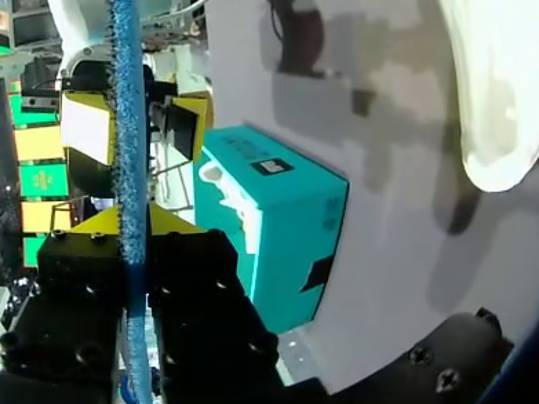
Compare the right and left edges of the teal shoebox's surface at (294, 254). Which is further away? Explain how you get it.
Normal (right, down, forward): [0.48, 0.42, -0.77]
Result: Right.
